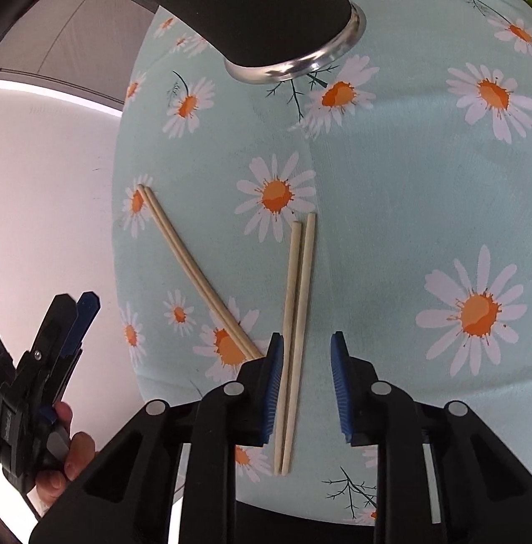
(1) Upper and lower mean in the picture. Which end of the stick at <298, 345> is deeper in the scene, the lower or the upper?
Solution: lower
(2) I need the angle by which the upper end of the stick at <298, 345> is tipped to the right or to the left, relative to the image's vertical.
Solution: right by 6 deg
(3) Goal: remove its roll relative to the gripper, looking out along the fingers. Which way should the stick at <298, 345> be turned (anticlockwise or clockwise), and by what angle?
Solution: turn it anticlockwise by 5 deg
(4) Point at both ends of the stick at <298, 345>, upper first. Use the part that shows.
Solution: <311, 213> and <285, 475>
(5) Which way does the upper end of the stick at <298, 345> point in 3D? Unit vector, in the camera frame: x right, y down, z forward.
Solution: x=0.08, y=-0.99, z=-0.10
